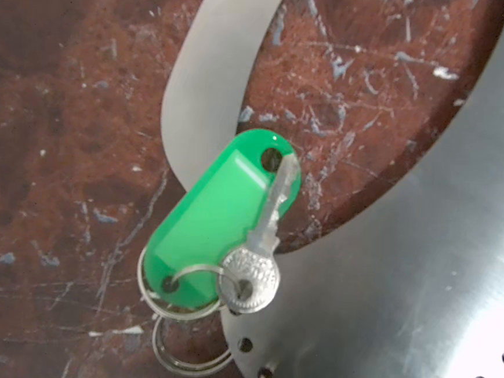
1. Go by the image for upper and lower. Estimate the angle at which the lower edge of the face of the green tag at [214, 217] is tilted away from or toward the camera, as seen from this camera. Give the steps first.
Normal (right, down, forward): [0.00, 0.03, -1.00]
Result: 6° away
